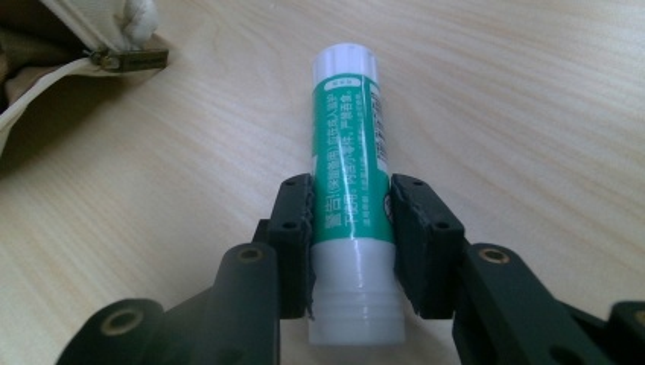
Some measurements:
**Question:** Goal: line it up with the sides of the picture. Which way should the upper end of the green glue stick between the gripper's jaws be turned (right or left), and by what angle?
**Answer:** turn it right by 4°

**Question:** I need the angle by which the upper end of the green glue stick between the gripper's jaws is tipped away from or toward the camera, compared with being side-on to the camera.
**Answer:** away by 28°

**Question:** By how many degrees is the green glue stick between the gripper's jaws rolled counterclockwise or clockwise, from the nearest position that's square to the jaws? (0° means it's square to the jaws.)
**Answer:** counterclockwise by 2°

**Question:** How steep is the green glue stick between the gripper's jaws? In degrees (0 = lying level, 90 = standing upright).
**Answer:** 1°

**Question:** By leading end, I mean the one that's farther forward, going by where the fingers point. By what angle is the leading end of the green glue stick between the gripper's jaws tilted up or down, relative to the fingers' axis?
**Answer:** up by 47°

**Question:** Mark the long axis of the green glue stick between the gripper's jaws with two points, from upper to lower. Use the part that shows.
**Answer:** (342, 44) and (361, 345)

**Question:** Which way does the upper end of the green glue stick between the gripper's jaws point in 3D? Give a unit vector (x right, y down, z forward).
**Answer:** (-0.02, -0.91, 0.42)

